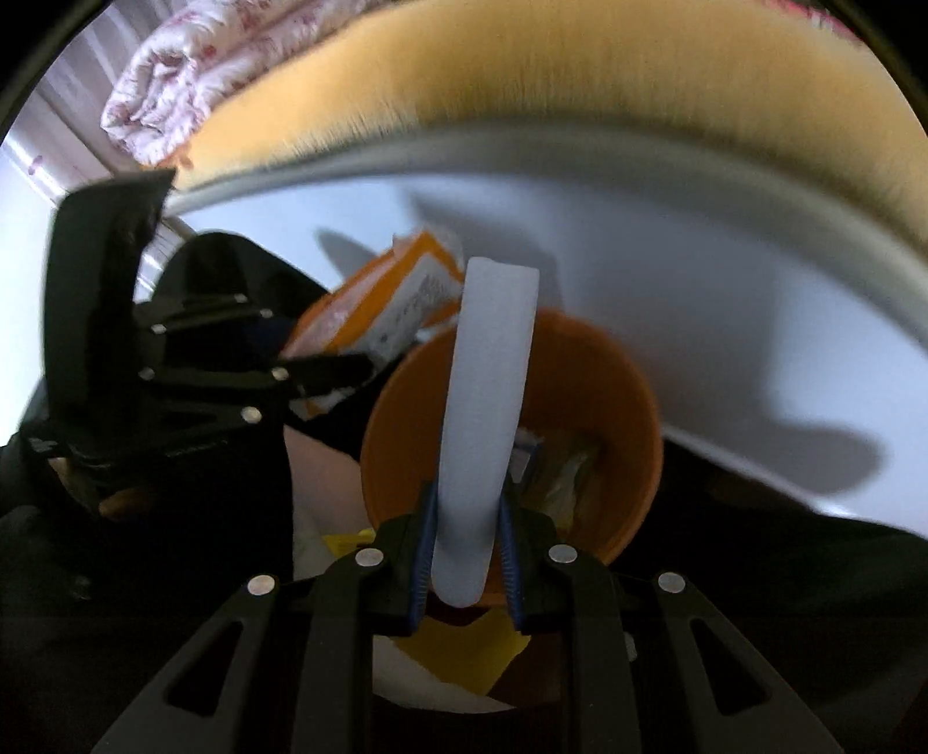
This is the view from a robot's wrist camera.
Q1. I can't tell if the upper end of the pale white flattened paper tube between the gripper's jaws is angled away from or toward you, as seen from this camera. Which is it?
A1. Toward me.

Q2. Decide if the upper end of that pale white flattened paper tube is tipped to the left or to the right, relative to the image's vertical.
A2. To the right.

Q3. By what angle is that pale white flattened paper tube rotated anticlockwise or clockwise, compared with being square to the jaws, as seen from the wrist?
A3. 7° clockwise.

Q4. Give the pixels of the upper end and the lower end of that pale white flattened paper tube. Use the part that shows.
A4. (505,260) and (451,607)

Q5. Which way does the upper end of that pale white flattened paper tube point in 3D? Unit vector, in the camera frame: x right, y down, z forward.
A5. [0.13, -0.97, -0.21]

